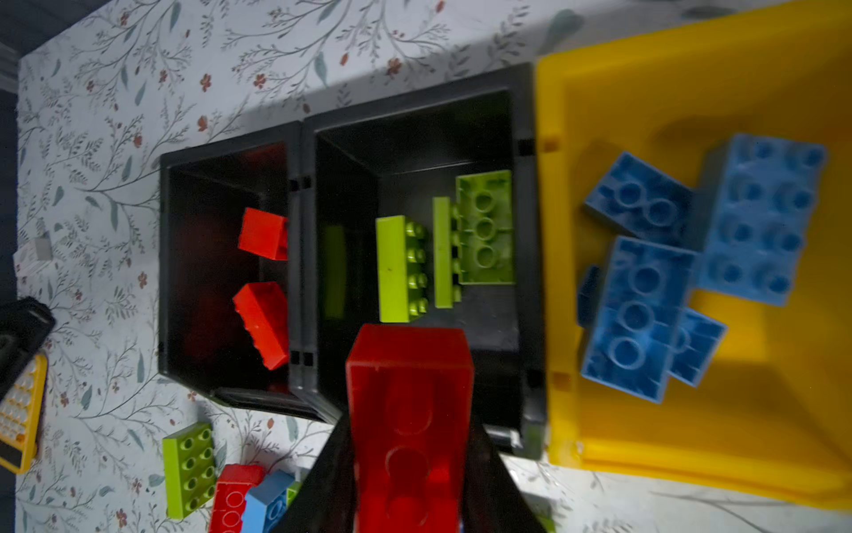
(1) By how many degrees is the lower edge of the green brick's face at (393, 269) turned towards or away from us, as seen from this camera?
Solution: 0°
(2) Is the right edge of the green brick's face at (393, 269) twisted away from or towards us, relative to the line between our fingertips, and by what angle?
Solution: 17° towards us
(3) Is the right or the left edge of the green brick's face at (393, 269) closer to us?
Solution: the right edge
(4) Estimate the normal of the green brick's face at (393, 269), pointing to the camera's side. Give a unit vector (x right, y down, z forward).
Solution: x=-0.26, y=-0.02, z=-0.96
